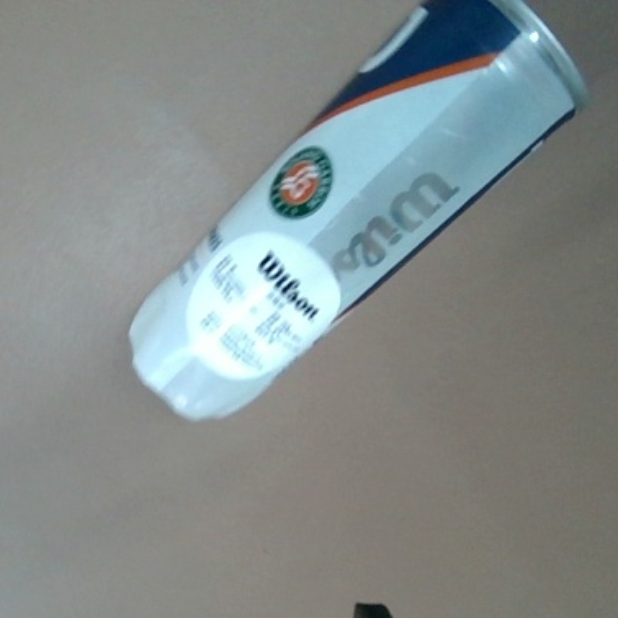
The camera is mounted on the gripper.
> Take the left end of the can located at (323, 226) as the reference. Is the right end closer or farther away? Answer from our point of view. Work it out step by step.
Ends: right (538, 16); left (154, 393)
Axis, left to right (right, down, forward): x=0.71, y=-0.65, z=-0.26
Result: closer
